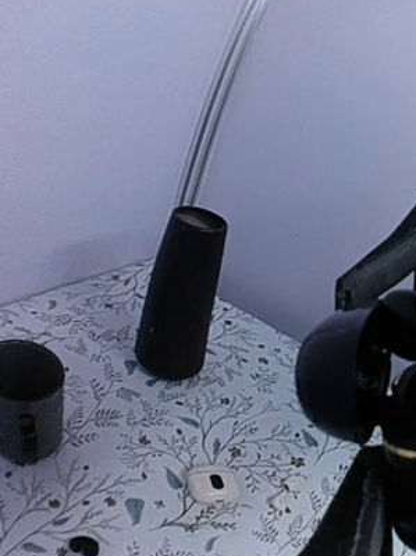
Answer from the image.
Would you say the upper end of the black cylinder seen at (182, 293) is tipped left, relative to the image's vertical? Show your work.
Ends: upper (206, 210); lower (162, 379)
Result: No
